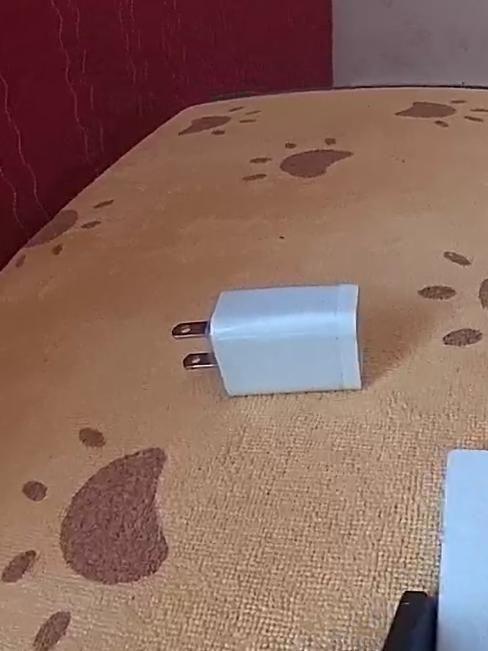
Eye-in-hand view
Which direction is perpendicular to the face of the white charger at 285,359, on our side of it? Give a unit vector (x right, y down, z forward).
x=-0.18, y=0.62, z=-0.76
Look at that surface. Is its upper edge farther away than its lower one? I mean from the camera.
no
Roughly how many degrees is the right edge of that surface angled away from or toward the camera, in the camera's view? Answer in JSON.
{"direction": "toward", "degrees": 9}
